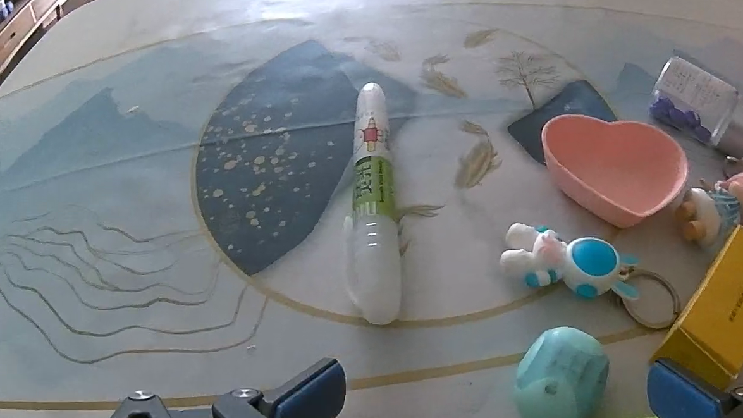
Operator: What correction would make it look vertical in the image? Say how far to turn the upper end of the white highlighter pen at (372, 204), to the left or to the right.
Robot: Turn it right by 2 deg
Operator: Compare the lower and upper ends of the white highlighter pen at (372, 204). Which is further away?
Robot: Upper
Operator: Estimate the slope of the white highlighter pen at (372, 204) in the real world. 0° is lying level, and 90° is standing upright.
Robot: 2 deg
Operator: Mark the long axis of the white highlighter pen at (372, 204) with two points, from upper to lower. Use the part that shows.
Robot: (371, 83) and (379, 325)
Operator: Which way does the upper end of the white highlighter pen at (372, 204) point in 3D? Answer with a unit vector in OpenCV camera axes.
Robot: x=-0.03, y=-0.78, z=0.62
